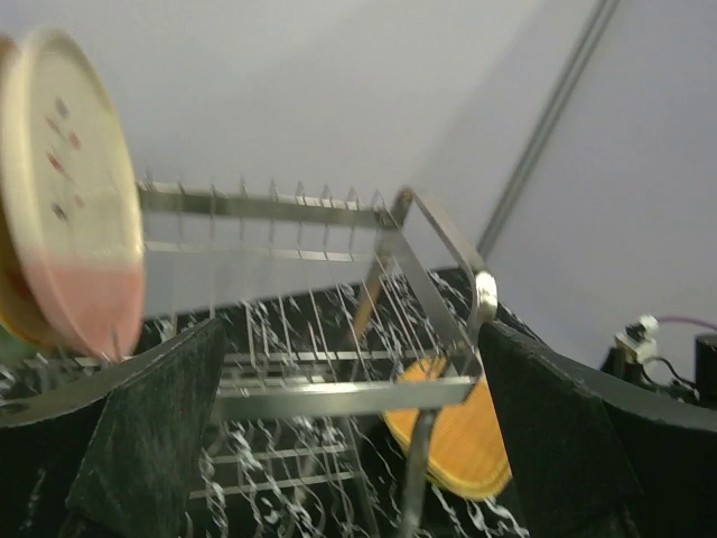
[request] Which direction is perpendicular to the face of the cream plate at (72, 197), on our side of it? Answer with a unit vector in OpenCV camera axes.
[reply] [0.96, -0.12, 0.25]
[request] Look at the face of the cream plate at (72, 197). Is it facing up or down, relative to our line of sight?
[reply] up
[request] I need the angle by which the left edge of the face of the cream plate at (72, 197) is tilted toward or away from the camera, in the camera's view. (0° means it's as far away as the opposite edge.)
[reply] 72 degrees toward
